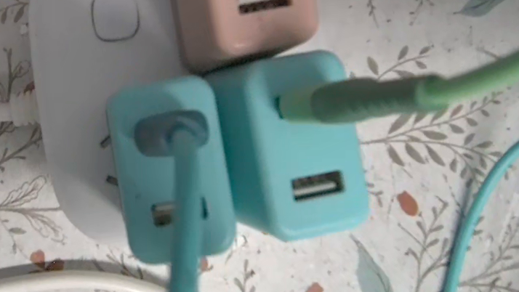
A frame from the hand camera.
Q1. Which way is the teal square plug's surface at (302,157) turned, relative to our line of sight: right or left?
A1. Right.

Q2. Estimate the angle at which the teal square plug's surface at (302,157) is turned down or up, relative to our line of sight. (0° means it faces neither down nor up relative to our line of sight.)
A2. 5 deg down.

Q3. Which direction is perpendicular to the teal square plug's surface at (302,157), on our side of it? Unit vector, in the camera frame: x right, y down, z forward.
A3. [0.40, 0.06, -0.92]

